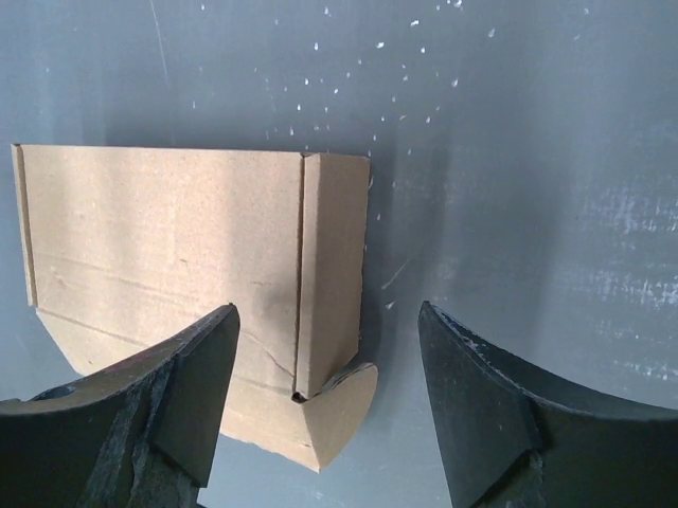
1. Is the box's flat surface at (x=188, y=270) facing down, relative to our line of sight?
Yes
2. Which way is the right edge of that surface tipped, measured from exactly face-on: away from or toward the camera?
Toward
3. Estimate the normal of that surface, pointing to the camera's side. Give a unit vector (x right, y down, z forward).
[-0.45, 0.16, -0.88]
